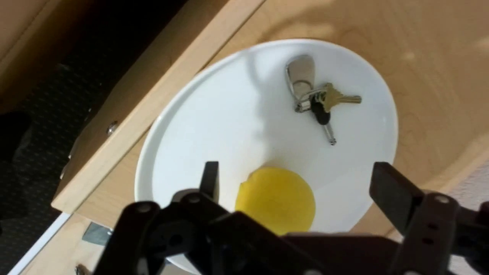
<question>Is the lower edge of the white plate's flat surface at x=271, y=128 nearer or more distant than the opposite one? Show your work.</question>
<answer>Normal (right, down, forward): (0.27, 0.45, -0.85)
Result: More distant</answer>
